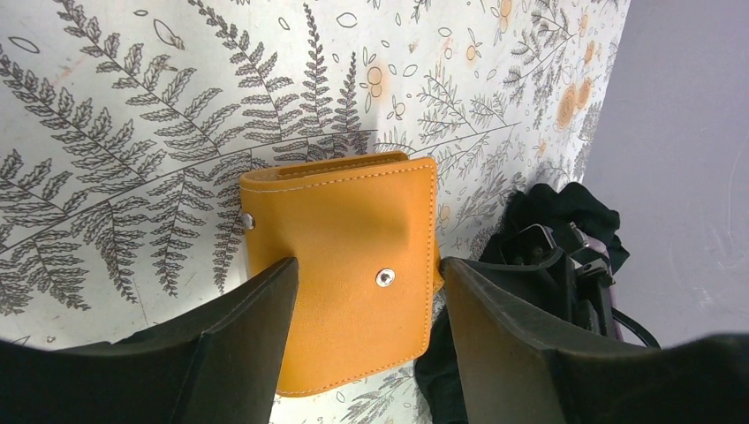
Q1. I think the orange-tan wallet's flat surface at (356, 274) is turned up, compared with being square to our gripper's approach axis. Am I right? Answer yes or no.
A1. yes

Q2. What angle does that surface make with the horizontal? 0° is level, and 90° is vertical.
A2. 25°

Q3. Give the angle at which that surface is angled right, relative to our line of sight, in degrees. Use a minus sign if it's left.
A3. 20

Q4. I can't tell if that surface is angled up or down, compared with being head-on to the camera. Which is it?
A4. down

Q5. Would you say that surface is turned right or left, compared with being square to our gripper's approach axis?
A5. right

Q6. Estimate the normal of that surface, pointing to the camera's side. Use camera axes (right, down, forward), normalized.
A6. [0.35, 0.31, -0.88]

